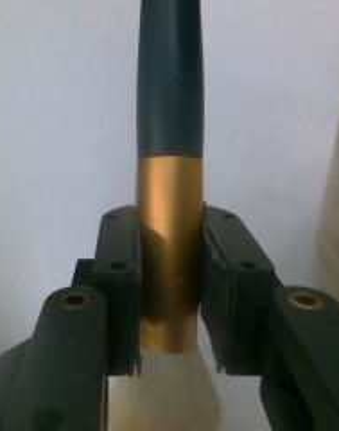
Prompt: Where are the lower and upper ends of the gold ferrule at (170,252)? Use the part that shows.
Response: (171,351) and (169,157)

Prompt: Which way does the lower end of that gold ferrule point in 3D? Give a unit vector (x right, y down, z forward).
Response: [0.01, 1.00, -0.02]

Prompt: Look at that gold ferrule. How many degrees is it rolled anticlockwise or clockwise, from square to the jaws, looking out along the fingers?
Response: 1° anticlockwise

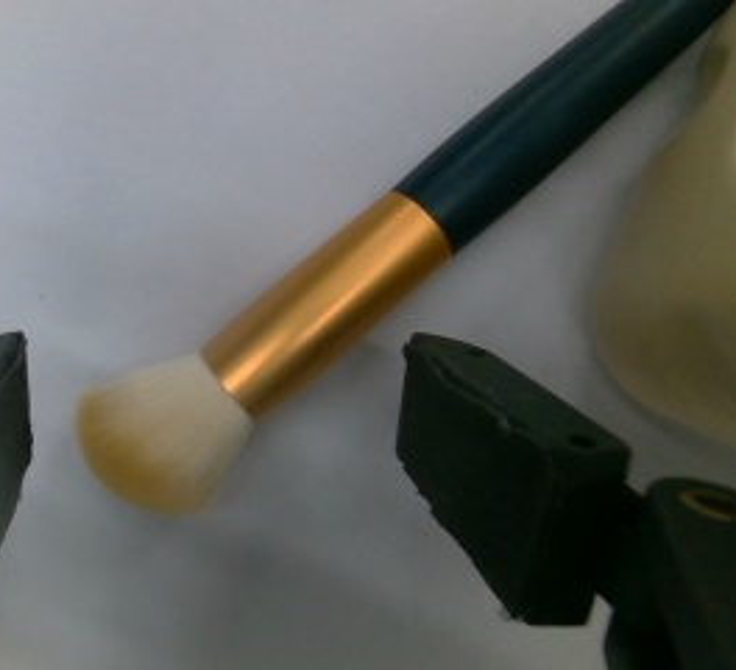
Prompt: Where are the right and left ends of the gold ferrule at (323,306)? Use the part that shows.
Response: (431,217) and (224,387)

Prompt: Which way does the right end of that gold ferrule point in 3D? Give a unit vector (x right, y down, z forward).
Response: [0.76, -0.64, 0.13]

